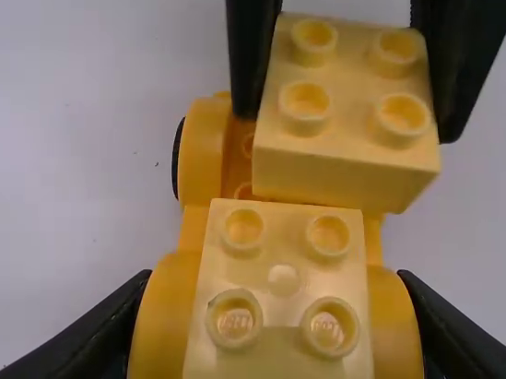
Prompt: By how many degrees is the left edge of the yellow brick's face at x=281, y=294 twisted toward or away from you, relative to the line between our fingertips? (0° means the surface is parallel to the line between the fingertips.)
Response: 1 deg toward

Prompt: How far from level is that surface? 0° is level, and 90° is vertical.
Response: 2 deg

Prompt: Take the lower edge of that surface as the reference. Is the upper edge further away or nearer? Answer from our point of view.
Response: further away

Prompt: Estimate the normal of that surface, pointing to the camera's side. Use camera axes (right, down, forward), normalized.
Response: (-0.03, -0.44, -0.90)

